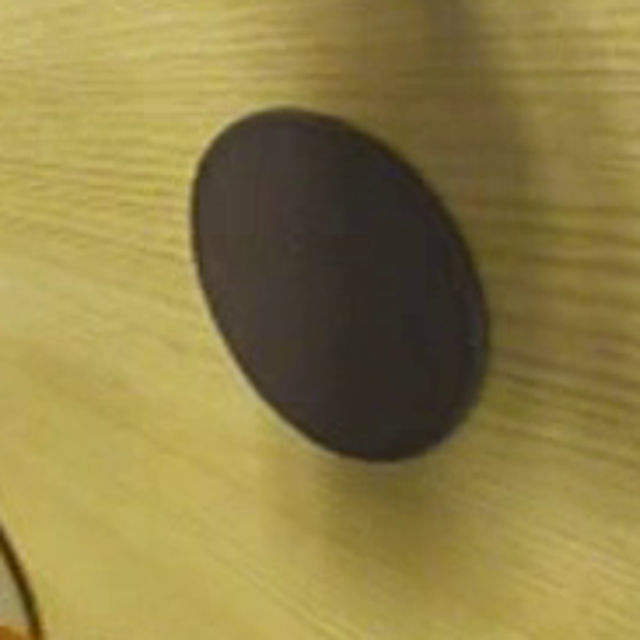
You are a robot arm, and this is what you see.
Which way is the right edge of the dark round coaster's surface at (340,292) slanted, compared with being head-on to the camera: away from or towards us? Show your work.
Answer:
Normal (right, down, forward): (-0.68, 0.39, -0.62)
Result: Towards
